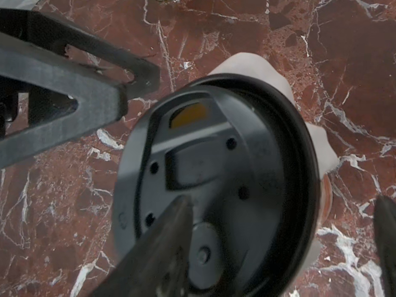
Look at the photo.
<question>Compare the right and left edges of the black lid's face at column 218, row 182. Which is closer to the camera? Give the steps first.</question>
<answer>Normal (right, down, forward): [-0.51, -0.05, -0.86]
Result: right</answer>
